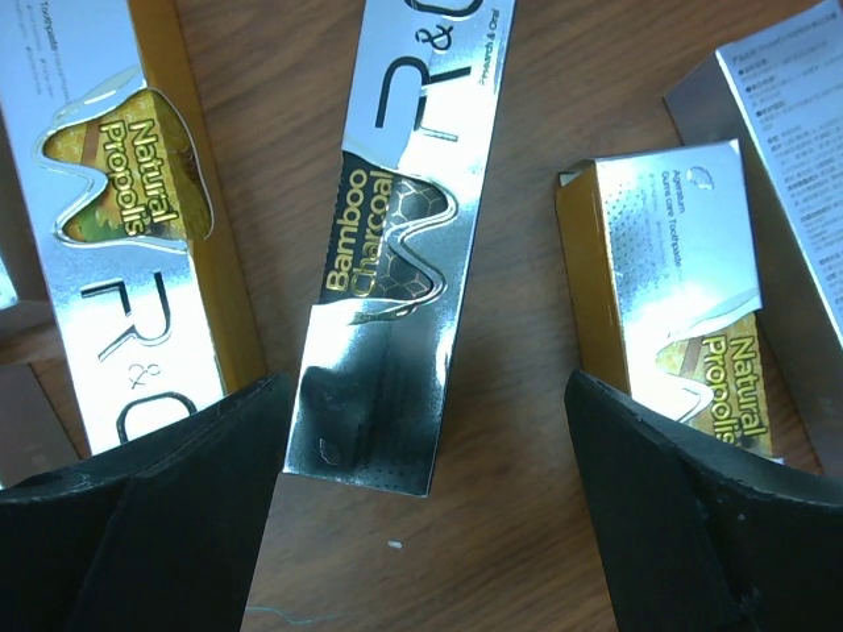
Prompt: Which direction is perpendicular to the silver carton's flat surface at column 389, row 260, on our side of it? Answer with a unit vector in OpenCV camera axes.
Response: x=-0.05, y=-0.02, z=-1.00

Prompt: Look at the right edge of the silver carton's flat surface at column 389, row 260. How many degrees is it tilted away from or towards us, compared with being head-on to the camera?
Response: 6° towards

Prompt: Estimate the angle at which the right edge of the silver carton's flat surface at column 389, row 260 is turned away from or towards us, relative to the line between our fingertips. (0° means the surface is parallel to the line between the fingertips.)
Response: 2° towards

